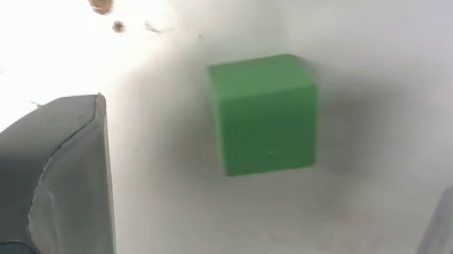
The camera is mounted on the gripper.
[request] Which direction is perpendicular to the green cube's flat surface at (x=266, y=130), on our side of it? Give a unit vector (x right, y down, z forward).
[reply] (0.18, 0.45, -0.88)
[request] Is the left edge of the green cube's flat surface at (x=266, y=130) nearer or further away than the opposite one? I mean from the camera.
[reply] nearer
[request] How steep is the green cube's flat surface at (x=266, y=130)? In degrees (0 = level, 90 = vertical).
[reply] 2°
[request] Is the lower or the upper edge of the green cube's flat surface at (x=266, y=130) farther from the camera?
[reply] the lower edge
